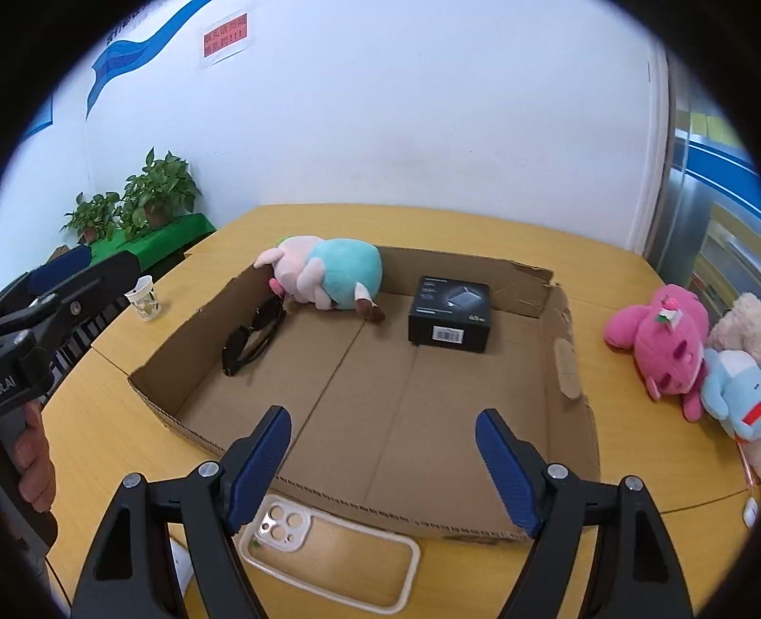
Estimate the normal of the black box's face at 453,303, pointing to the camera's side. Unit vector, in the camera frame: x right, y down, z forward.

[-0.04, -0.80, -0.60]

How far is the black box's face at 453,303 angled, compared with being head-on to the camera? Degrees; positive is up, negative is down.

55

